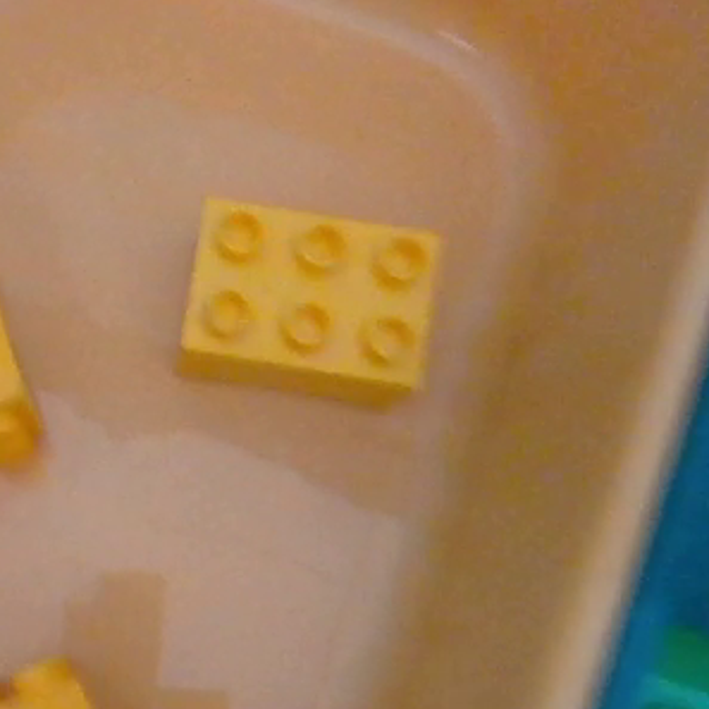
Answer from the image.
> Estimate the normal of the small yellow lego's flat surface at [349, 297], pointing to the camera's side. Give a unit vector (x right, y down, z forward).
x=0.19, y=-0.23, z=-0.95
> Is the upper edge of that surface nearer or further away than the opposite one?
further away
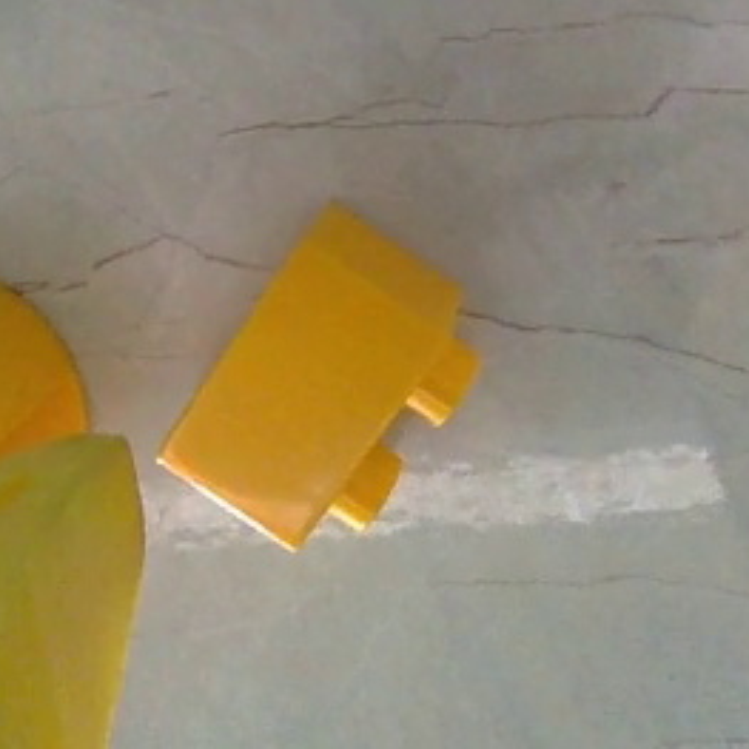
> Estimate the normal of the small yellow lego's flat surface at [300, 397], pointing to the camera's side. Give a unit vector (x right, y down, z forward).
x=-0.13, y=0.38, z=-0.91
